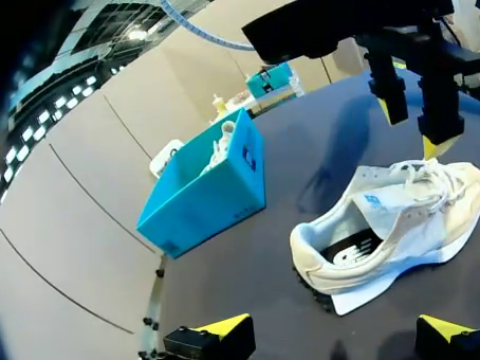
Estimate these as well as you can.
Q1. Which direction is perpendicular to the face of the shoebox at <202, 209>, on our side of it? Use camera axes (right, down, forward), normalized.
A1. x=-0.03, y=0.56, z=-0.83

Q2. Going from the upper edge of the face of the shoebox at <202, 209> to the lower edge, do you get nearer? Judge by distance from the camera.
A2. No

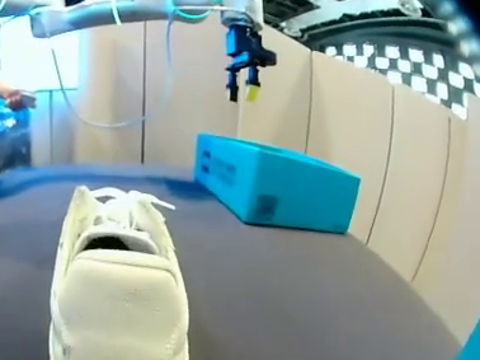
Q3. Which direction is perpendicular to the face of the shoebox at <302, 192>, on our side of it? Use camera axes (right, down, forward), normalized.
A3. x=0.42, y=0.24, z=-0.88

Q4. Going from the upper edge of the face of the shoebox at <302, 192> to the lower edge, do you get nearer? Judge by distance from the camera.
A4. No

